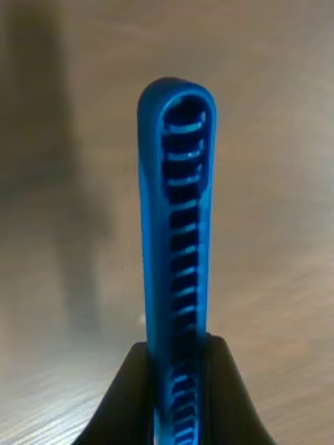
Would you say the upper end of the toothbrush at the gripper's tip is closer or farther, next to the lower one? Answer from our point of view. closer
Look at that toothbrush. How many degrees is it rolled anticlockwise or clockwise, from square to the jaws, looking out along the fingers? anticlockwise by 2°
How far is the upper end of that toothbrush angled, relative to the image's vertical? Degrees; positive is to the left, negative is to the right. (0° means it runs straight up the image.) 1
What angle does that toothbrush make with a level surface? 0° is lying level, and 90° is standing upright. 0°
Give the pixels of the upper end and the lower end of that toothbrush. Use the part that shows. (172, 78) and (180, 444)
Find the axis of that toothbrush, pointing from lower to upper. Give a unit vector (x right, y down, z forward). x=-0.03, y=-0.92, z=-0.40
